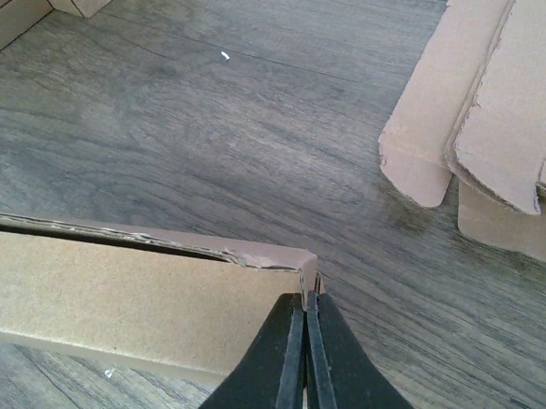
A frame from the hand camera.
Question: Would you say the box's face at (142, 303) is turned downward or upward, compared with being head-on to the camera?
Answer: Up

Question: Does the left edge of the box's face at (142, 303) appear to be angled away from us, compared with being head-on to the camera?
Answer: Yep

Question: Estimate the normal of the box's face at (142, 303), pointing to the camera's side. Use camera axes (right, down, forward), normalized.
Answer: (-0.24, -0.43, -0.87)

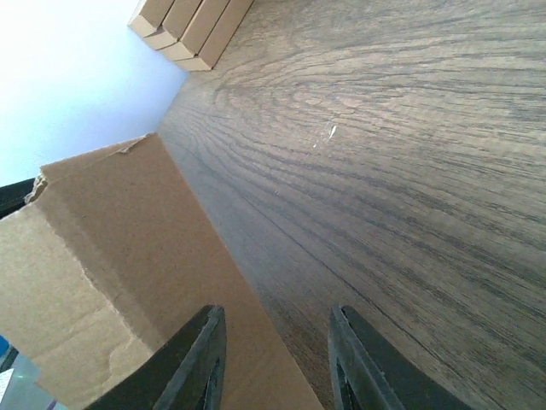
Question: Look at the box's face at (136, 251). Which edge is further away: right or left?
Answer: Right

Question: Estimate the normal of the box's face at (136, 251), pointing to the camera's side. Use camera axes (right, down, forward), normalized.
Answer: (0.73, -0.18, -0.66)

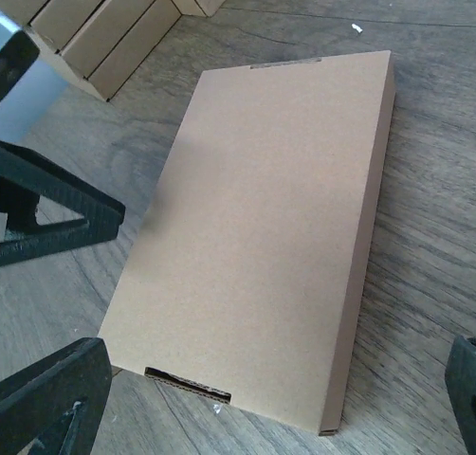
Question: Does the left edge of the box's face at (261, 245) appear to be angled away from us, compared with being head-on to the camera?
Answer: Yep

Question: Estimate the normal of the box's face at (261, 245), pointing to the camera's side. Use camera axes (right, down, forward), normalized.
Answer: (-0.45, -0.41, -0.80)

